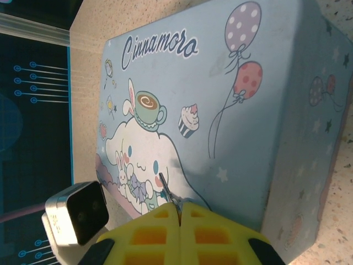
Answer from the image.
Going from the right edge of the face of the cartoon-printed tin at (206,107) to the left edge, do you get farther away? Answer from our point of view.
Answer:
Yes
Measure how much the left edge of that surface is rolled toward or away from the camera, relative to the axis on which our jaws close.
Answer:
Away by 51 degrees
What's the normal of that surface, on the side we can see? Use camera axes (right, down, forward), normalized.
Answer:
(-0.79, 0.00, -0.62)
